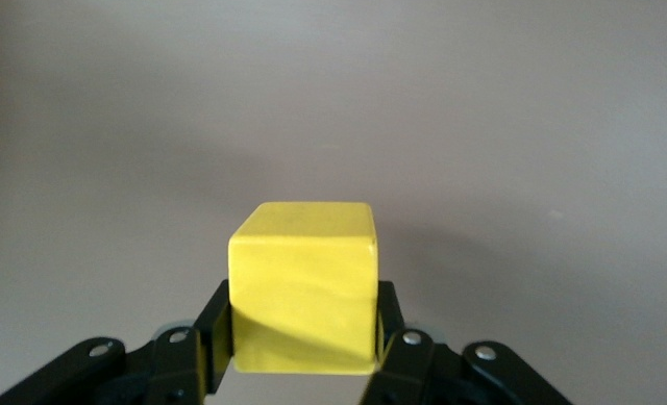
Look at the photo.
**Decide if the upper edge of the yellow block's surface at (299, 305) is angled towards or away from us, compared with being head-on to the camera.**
towards

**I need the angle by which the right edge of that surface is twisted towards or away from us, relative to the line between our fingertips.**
towards by 2°

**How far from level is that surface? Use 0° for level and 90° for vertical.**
9°

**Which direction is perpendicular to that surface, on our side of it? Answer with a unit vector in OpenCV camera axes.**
[-0.03, 0.20, -0.98]

